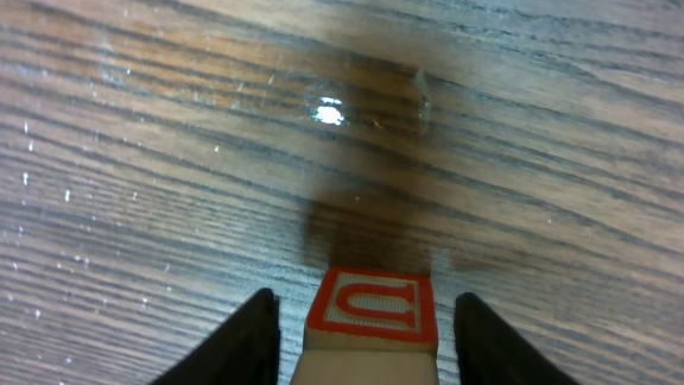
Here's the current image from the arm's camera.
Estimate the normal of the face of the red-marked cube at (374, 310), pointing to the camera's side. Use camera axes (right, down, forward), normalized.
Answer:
x=0.08, y=-0.95, z=-0.31
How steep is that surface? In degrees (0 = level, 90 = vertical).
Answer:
88°.
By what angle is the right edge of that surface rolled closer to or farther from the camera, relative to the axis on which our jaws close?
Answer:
Farther from the camera by 6°.
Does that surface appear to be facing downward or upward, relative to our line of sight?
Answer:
Upward.
